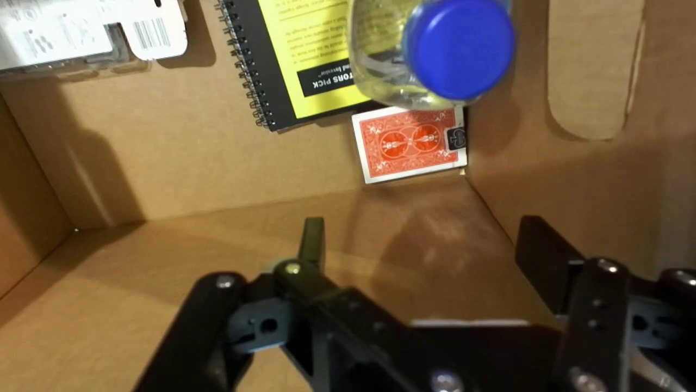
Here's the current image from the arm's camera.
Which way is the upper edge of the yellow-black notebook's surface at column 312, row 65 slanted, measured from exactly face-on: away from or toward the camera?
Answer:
toward
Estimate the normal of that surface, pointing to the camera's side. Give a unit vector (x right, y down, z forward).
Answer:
(-0.06, 0.45, -0.89)
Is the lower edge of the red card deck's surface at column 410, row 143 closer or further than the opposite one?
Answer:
further
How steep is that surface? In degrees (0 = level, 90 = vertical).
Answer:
5°
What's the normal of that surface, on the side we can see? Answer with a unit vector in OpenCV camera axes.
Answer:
(0.04, 0.53, -0.84)
